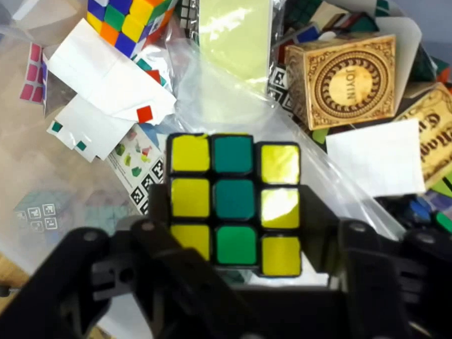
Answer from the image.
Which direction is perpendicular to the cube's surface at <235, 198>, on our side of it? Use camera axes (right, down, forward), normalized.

(0.18, -0.10, -0.98)

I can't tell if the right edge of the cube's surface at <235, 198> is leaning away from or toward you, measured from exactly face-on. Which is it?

Away.

